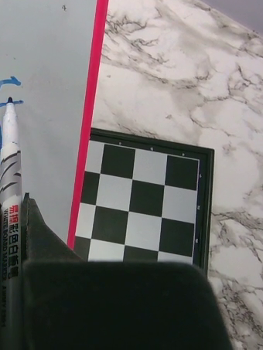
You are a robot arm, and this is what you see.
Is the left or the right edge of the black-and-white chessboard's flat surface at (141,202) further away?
Right
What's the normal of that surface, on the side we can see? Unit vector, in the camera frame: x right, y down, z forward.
x=0.31, y=-0.19, z=-0.93
